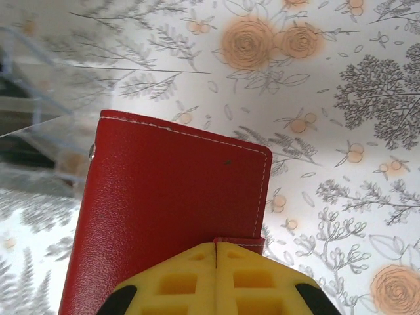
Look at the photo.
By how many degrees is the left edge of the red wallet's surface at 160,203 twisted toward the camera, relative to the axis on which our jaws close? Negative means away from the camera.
9
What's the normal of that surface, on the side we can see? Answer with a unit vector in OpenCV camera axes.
[0.14, 0.02, -0.99]
